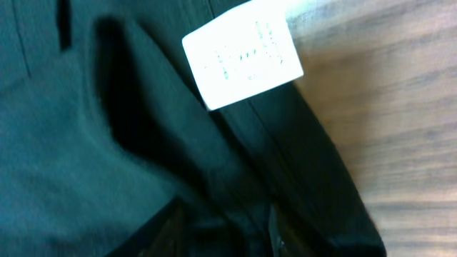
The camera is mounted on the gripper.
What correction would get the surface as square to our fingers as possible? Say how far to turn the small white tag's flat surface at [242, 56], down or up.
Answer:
turn it 11° down
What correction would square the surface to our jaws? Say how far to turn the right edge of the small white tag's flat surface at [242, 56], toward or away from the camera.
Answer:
turn it 11° away from the camera
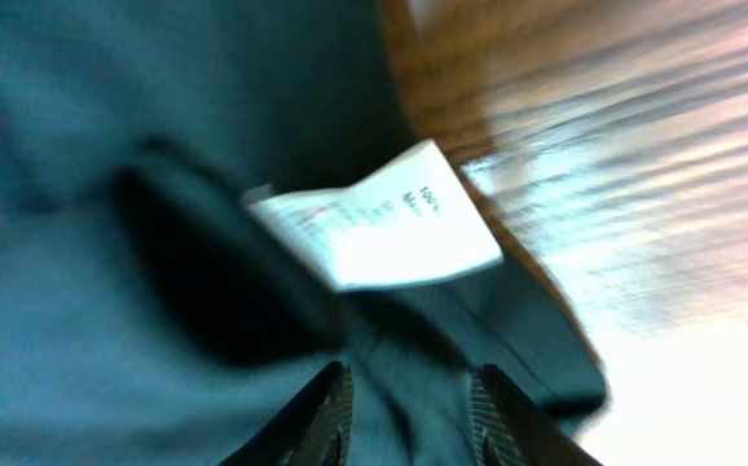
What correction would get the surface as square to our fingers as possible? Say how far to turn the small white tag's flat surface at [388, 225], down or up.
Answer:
turn it 15° up
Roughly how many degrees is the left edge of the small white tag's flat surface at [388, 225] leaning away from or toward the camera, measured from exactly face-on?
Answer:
3° away from the camera
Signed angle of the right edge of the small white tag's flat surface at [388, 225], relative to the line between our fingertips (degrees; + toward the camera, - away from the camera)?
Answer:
0
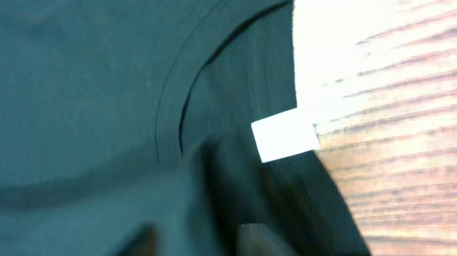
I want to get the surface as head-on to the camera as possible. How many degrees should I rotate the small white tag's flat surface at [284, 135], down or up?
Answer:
0°
